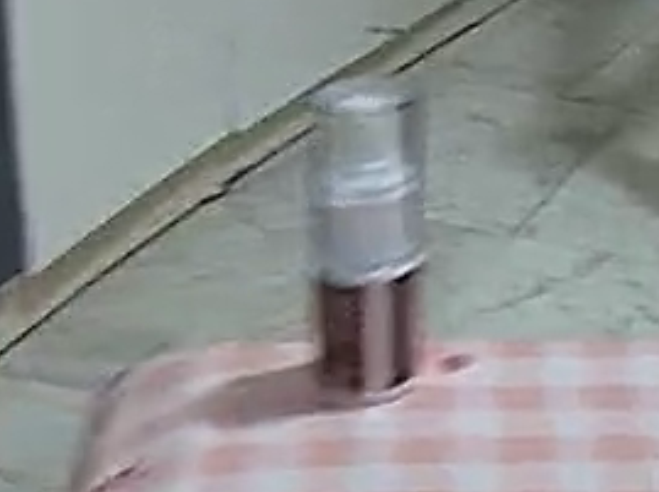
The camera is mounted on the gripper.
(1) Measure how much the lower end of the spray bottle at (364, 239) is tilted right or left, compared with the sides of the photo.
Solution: right by 1°
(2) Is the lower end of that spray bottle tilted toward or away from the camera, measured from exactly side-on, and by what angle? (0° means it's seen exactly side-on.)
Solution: away from the camera by 15°
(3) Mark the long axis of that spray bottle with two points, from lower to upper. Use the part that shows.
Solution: (367, 400) and (364, 79)
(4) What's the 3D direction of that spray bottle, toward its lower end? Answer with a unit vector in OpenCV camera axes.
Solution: (0.04, 0.96, 0.26)
